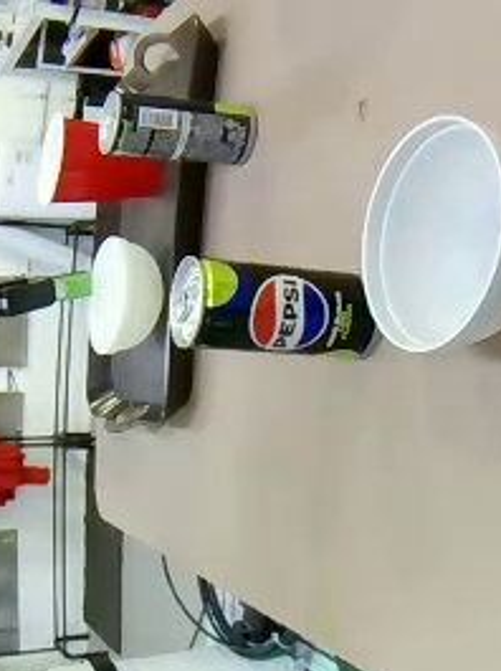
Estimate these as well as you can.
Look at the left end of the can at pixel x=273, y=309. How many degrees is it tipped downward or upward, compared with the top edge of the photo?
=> 7° up
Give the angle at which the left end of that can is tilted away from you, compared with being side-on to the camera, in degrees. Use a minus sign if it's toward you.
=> -23
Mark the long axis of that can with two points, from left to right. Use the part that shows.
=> x=169, y=298 and x=378, y=323
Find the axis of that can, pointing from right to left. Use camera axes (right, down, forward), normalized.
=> (-0.92, -0.10, -0.37)
